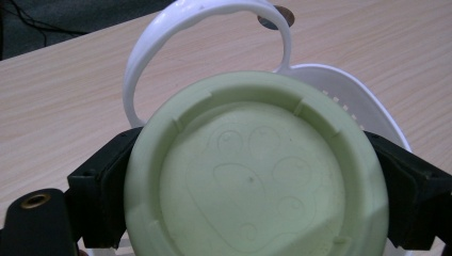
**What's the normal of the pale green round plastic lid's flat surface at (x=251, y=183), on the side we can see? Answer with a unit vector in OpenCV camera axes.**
x=-0.01, y=-0.31, z=-0.95

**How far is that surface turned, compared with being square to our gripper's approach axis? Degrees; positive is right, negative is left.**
-1

